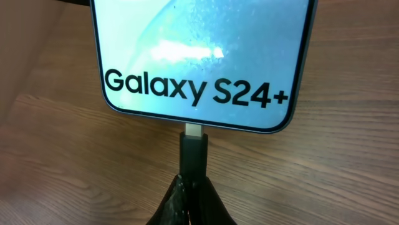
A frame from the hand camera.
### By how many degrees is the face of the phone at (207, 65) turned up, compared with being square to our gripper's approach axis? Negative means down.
6

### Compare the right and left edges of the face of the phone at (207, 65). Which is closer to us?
the right edge

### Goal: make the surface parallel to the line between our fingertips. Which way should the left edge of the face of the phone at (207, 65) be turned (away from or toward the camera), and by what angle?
turn it 11° toward the camera

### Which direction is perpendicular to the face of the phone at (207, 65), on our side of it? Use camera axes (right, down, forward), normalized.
[-0.19, 0.31, -0.93]

